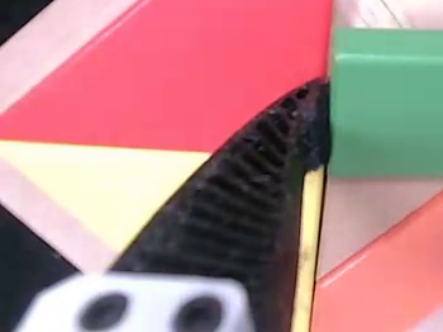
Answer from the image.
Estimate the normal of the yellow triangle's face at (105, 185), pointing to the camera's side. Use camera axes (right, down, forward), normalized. (-0.16, 0.51, -0.85)
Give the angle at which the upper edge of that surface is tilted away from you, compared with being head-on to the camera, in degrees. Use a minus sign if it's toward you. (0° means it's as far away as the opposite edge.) -33
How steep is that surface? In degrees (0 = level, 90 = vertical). 3 deg
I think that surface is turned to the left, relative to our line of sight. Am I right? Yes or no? yes
